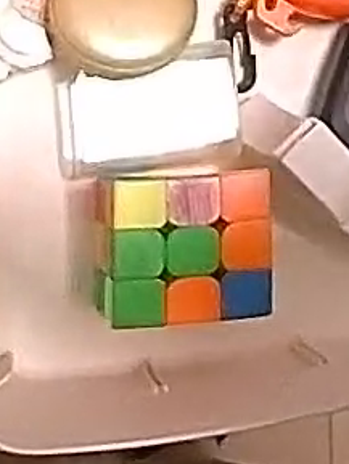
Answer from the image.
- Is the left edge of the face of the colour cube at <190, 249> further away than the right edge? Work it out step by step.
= Normal (right, down, forward): [0.17, 0.06, -0.98]
Result: no
